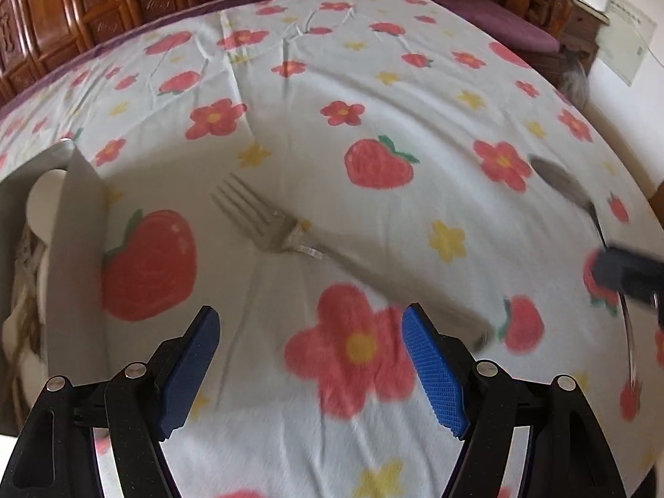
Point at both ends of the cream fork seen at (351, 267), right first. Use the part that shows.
(491, 337) and (211, 194)
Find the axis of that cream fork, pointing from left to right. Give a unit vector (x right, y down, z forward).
[0.87, 0.44, -0.22]
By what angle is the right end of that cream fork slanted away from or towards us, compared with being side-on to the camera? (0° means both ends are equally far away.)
towards us by 10 deg
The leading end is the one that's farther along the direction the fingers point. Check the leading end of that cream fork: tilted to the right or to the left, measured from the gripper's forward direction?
to the left
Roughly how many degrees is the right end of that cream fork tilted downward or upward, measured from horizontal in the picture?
downward by 27 deg
